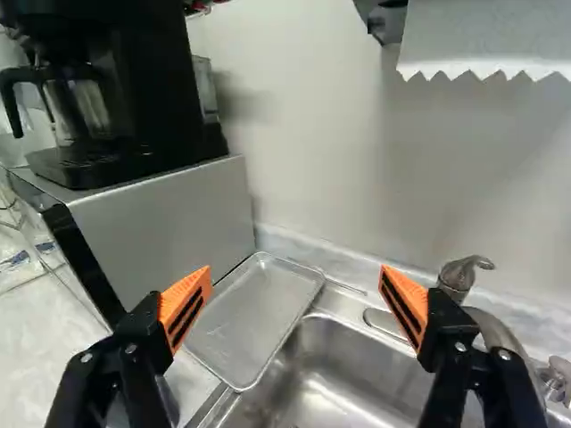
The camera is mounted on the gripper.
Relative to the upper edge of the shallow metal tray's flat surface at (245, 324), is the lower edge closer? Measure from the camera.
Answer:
Yes
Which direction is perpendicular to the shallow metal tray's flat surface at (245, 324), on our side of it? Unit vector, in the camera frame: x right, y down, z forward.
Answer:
[-0.04, -0.90, -0.43]
